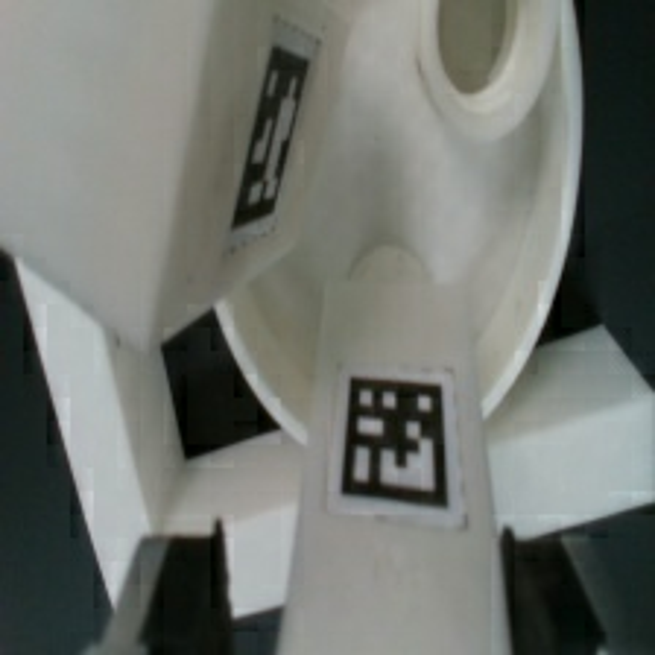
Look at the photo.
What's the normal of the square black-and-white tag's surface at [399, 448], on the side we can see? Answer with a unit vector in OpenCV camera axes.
(-0.15, -0.73, -0.67)

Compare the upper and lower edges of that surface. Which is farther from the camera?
upper

